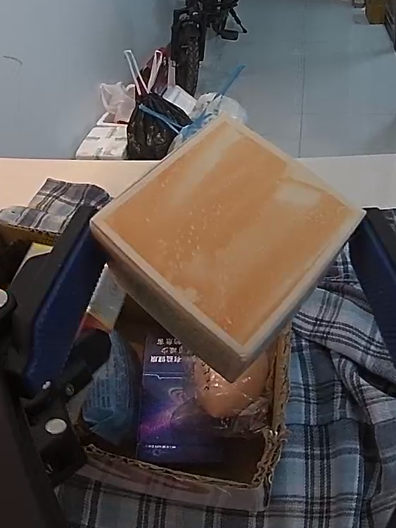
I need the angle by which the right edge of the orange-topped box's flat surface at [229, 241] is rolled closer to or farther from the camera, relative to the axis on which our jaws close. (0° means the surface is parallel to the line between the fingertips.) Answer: 1 degree farther from the camera.
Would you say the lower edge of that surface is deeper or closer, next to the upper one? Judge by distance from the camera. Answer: Closer.
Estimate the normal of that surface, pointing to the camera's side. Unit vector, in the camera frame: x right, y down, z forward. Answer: [-0.02, -0.33, -0.94]
